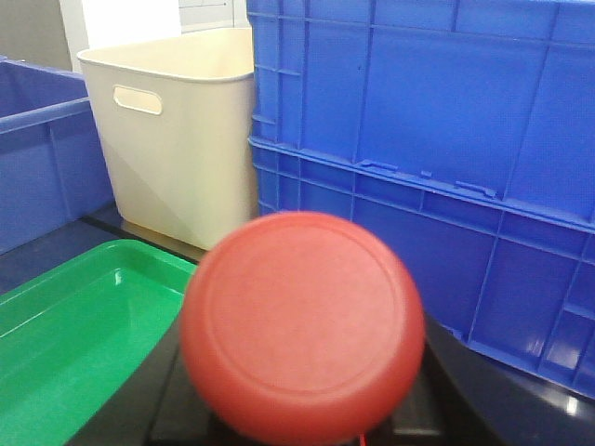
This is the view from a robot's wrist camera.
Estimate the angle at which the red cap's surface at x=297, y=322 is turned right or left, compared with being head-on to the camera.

Right by 3 deg

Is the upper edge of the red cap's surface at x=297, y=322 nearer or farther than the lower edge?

Farther

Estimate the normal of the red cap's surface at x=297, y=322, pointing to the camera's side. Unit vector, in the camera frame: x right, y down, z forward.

[0.05, -0.59, -0.80]

